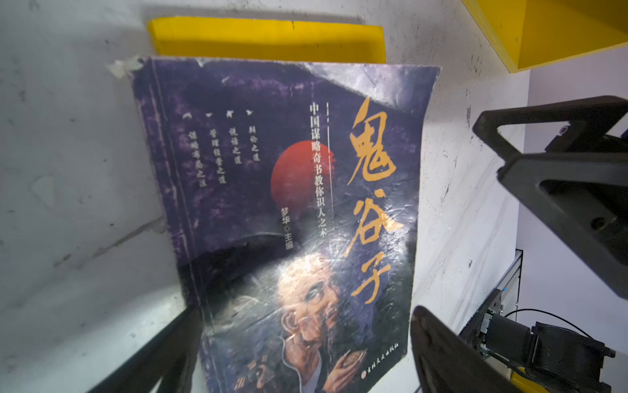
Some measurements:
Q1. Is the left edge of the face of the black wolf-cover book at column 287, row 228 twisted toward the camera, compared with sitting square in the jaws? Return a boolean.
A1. true

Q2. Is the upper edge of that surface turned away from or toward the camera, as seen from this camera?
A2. toward

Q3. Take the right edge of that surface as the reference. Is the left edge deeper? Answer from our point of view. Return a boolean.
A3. false

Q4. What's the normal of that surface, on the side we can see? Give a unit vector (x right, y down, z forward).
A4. [0.51, 0.16, -0.84]

